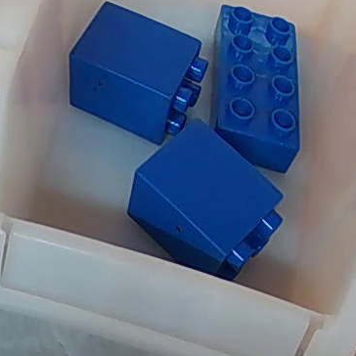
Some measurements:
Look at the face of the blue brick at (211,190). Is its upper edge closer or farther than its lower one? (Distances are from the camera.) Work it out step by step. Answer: Normal (right, down, forward): x=0.18, y=-0.46, z=-0.87
Result: farther
